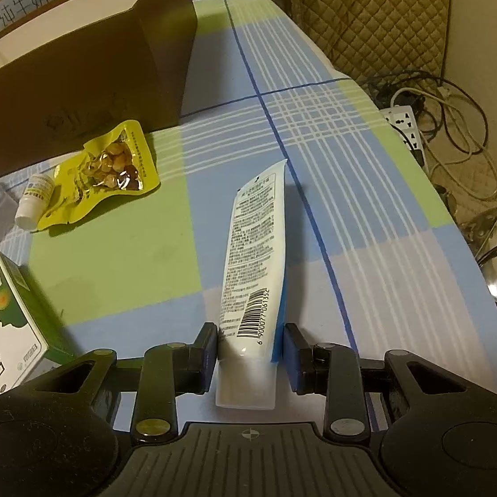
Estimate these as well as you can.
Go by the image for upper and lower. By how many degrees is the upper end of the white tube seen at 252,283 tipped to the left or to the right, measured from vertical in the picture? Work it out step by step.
Ends: upper 262,157; lower 243,409
Result: to the right by 4°
